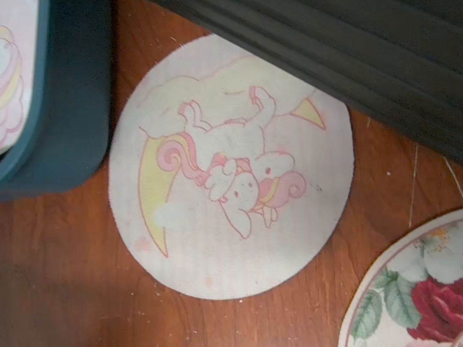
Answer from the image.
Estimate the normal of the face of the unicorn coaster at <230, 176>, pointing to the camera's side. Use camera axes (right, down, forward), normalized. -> [-0.36, -0.21, -0.91]
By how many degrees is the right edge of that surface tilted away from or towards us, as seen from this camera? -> 22° towards us
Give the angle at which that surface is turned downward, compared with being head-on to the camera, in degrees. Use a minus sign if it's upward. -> -13
